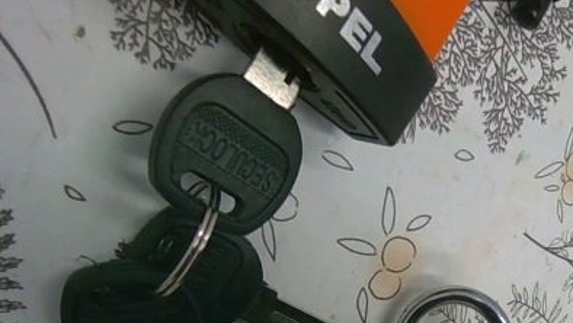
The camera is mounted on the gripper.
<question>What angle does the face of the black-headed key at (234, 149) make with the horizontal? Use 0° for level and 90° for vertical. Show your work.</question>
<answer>Normal (right, down, forward): [0.41, 0.11, -0.91]
Up: [0.35, 0.17, -0.92]
Result: 5 deg</answer>
